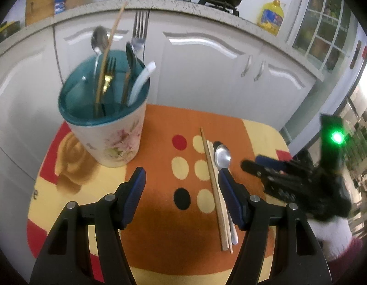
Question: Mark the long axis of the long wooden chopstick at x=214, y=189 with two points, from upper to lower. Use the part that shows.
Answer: x=201, y=127 and x=225, y=250

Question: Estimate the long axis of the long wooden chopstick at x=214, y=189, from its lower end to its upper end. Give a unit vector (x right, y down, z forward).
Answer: x=-0.11, y=-0.81, z=0.57

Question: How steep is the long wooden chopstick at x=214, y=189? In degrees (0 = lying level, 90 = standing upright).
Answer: 1°.

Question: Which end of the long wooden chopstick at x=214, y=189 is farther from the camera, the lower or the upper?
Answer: The upper end.

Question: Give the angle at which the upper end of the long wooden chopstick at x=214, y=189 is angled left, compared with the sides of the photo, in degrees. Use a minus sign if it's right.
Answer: 11

